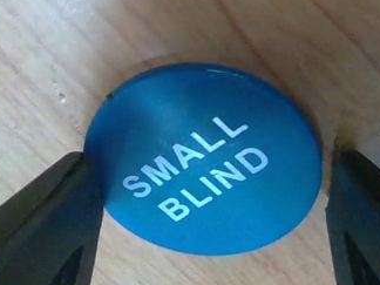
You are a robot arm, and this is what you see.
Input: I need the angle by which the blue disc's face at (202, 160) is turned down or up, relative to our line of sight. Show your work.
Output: Normal (right, down, forward): [-0.11, 0.62, -0.78]
Result: 40° down.
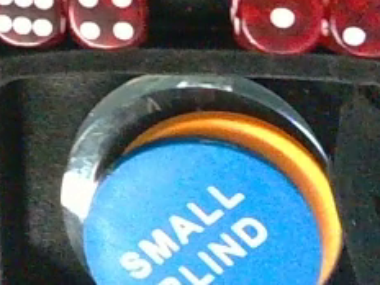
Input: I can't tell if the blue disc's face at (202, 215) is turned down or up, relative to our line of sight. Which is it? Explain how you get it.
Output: Normal (right, down, forward): [0.03, 0.49, -0.87]
Result: Down.
